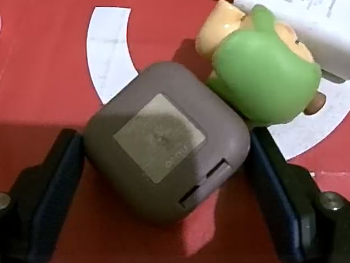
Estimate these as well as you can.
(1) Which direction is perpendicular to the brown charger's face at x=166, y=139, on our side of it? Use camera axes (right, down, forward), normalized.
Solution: (-0.07, -0.41, -0.91)
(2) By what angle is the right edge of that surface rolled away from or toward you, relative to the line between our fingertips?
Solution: 6 degrees toward
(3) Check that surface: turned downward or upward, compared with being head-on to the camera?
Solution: up
